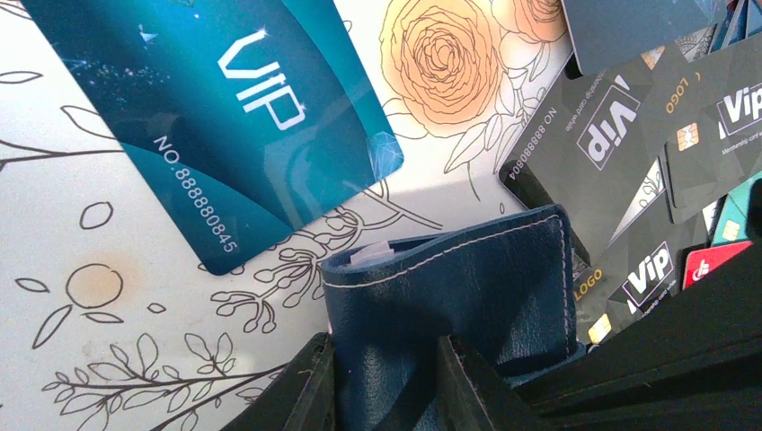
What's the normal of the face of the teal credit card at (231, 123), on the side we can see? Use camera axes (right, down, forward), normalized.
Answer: (0.42, 0.11, -0.90)
